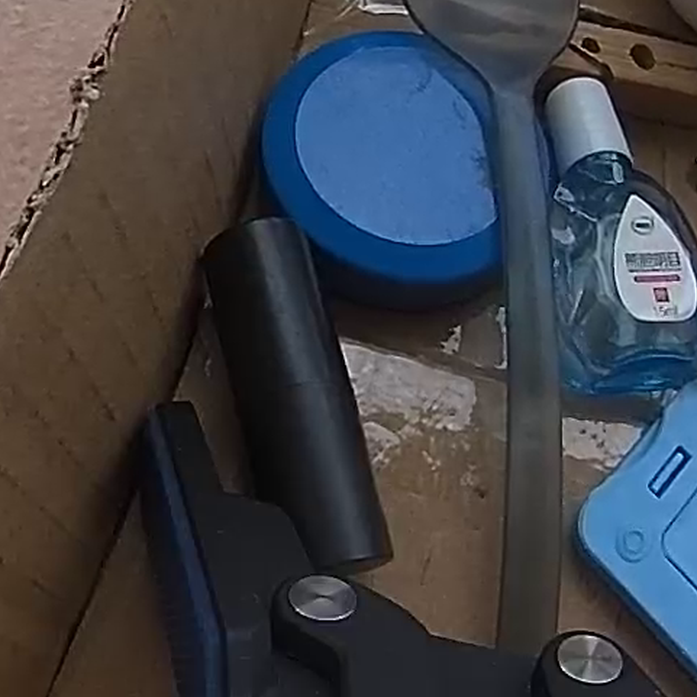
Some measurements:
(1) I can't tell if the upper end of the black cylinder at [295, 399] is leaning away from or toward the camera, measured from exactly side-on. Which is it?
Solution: away from the camera
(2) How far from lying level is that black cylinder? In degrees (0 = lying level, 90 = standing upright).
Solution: 3 degrees
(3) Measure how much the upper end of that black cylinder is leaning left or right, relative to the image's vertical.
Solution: left by 16 degrees
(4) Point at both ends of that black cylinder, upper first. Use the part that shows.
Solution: [240, 223] and [344, 576]
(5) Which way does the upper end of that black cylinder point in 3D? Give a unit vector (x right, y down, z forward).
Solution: (-0.31, -0.90, 0.29)
